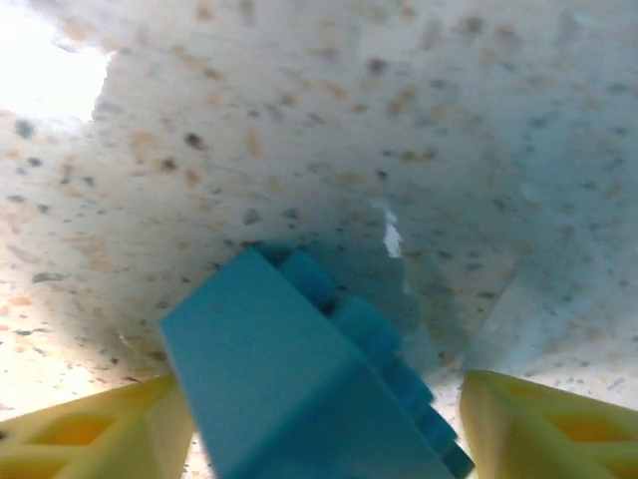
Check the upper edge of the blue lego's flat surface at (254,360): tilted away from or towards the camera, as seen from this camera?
away from the camera

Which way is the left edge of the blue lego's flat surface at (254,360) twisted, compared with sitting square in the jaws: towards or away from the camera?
away from the camera

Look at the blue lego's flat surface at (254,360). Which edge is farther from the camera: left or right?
the left edge

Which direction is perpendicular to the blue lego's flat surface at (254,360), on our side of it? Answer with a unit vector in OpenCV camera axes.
(-0.40, -0.67, -0.62)

